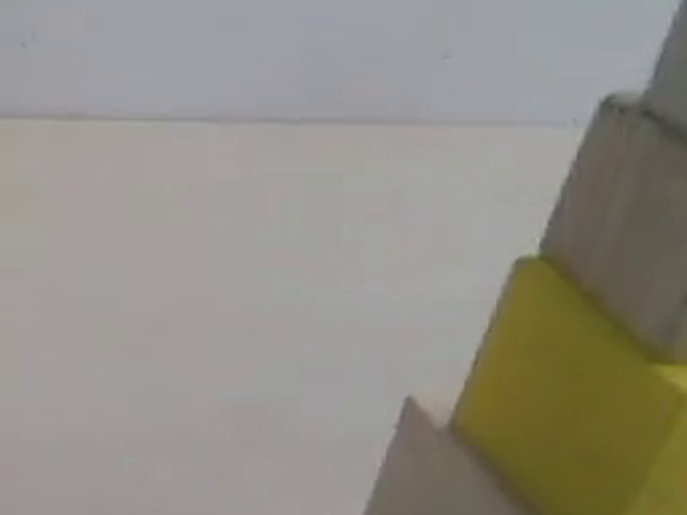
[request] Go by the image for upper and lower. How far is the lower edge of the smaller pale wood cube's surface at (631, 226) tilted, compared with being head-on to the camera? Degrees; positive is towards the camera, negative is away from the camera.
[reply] -2
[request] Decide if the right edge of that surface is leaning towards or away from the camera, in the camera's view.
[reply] towards the camera
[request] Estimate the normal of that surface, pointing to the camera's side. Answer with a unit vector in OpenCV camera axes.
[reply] (-0.85, 0.03, -0.52)
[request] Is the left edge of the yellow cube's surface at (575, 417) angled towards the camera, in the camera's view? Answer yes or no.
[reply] no
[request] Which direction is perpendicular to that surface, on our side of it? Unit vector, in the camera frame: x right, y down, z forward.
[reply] (-0.82, 0.07, -0.57)
